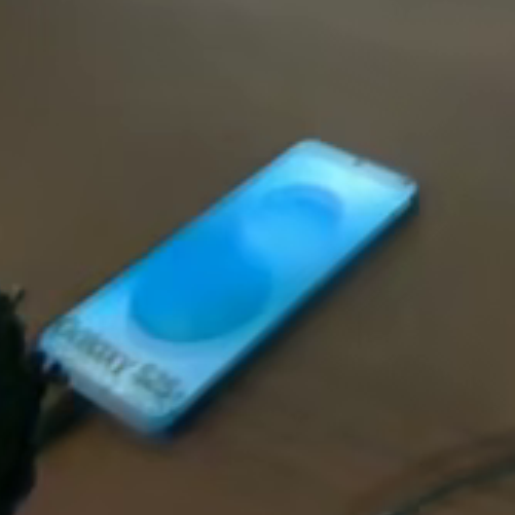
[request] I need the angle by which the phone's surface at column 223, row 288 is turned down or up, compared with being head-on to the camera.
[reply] 47 degrees up
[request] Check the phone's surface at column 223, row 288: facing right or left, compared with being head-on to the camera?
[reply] left
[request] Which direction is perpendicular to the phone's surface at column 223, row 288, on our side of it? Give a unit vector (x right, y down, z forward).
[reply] x=-0.11, y=-0.74, z=-0.66
